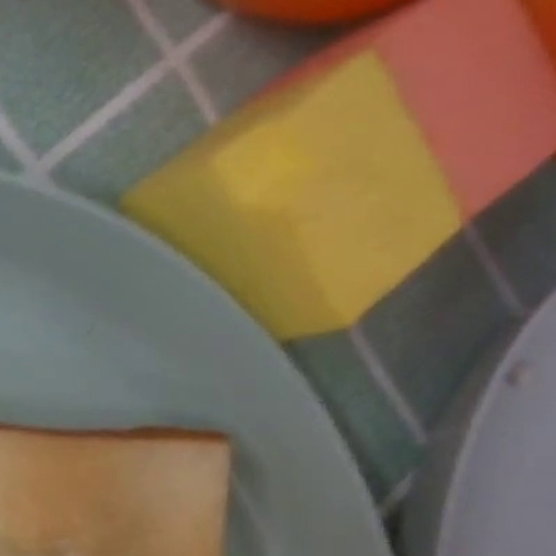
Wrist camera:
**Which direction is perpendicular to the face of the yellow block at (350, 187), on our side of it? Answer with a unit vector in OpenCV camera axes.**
(0.61, -0.17, -0.77)

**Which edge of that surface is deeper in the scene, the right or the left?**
The right edge

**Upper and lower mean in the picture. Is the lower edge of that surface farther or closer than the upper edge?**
Closer

